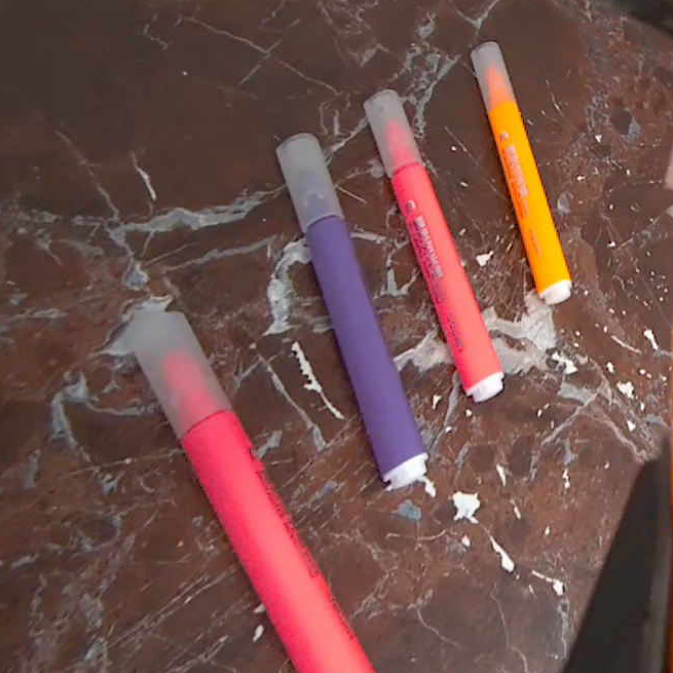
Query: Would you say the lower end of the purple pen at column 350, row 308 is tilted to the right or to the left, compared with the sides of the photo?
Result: right
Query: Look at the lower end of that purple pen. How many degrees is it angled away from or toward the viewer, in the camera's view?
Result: toward by 16 deg
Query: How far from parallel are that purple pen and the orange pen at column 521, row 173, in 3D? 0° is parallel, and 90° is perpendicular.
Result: 8 deg
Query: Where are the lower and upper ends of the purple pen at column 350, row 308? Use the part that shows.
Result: column 409, row 484 and column 292, row 136
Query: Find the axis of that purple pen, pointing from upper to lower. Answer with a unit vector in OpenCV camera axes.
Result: x=0.34, y=0.91, z=-0.25
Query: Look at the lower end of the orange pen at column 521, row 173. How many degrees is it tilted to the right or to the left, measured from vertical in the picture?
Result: right by 17 deg
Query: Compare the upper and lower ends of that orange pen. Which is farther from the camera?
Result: upper
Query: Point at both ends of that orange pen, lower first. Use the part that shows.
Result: column 560, row 302 and column 481, row 44
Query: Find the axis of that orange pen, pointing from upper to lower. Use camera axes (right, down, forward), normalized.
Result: x=0.22, y=0.93, z=-0.30
